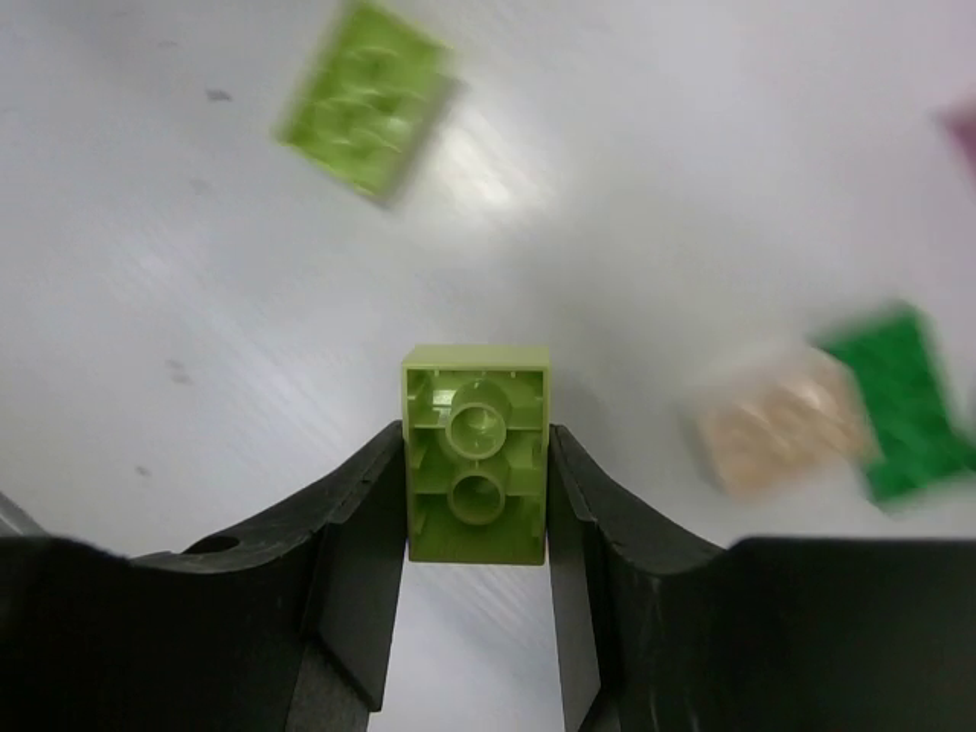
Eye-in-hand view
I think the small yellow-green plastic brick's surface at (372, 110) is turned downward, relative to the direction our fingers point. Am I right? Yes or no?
No
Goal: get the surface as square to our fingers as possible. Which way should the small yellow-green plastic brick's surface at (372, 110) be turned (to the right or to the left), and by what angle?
Turn it 3 deg left
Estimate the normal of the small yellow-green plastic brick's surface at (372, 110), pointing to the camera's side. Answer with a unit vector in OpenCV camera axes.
[0.01, 0.18, -0.98]
